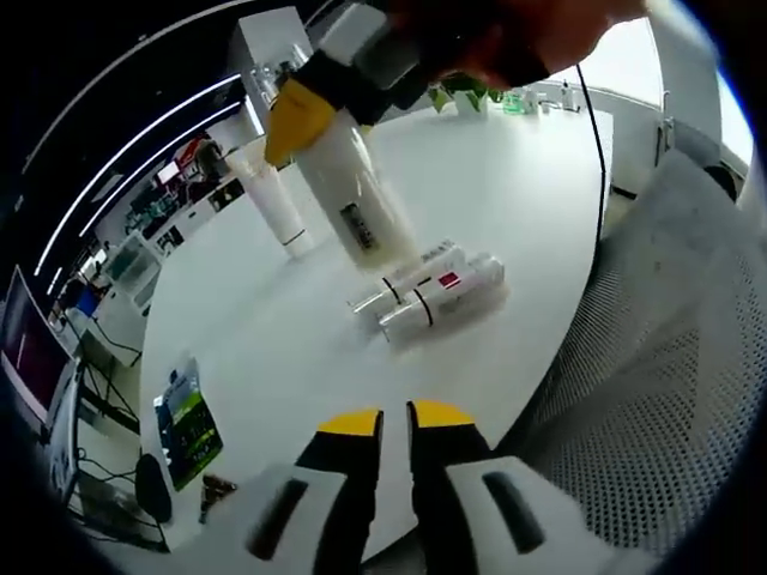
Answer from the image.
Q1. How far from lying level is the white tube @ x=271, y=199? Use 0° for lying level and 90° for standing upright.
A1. 87°

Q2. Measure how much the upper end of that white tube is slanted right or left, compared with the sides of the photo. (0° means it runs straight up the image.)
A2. 31° left

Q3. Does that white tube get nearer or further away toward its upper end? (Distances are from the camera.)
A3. nearer

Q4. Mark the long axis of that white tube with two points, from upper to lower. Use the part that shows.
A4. x=241, y=146 and x=304, y=251

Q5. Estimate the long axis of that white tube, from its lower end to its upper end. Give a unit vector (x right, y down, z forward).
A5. (-0.33, -0.67, -0.67)

